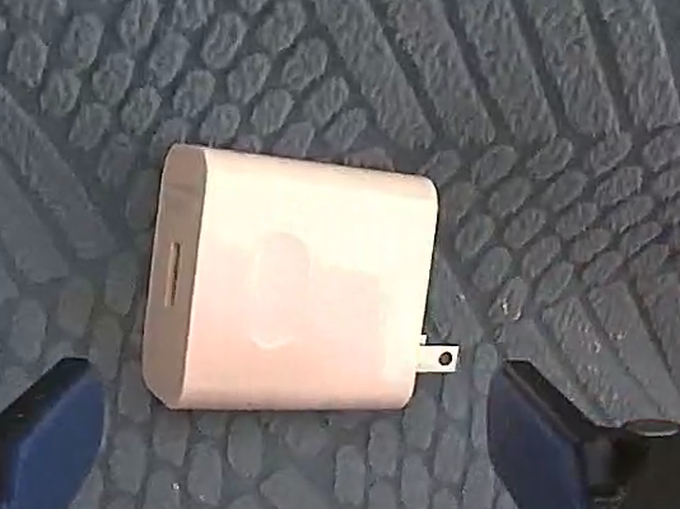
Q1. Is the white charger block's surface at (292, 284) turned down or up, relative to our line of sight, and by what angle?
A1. 12° down

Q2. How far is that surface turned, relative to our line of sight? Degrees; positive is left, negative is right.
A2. -23

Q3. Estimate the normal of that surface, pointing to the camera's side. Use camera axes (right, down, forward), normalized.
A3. [0.43, 0.16, -0.89]

